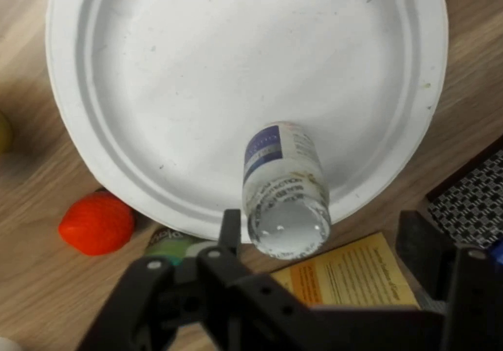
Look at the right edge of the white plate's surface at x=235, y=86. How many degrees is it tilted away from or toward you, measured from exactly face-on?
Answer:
toward me by 3°
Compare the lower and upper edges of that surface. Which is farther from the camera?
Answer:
the lower edge
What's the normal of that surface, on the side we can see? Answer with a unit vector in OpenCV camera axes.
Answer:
x=-0.01, y=0.48, z=-0.88
